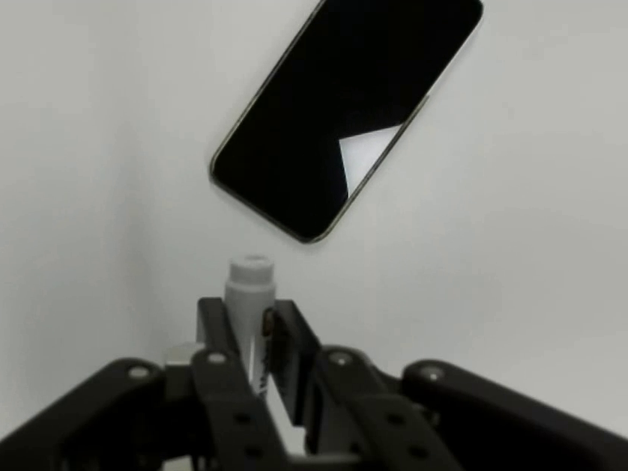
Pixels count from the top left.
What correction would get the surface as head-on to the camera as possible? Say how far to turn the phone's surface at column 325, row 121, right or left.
Turn it 7 degrees left
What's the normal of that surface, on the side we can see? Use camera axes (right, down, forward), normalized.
[0.11, -0.06, -0.99]
